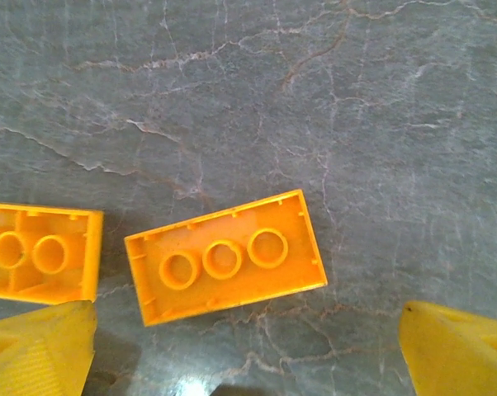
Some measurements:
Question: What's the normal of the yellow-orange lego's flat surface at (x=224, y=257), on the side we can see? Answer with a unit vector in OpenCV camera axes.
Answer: x=-0.15, y=-0.03, z=-0.99

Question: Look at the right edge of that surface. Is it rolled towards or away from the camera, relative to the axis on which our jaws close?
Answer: Towards the camera.

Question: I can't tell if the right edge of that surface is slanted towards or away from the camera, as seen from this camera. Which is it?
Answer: Towards the camera.

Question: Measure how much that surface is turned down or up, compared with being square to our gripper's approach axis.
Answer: Up by 28 deg.

